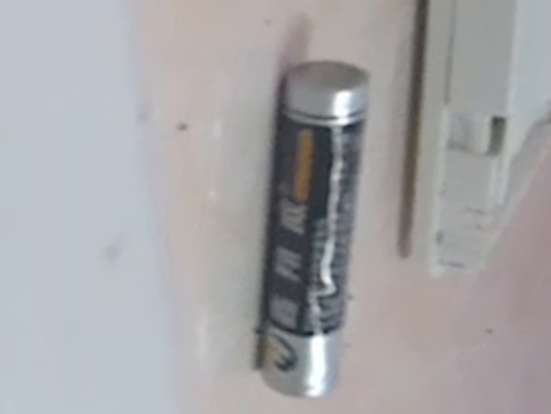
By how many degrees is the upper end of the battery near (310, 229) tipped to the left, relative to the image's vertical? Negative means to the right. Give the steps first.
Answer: Ends: upper (327, 61); lower (293, 395)
Result: -6
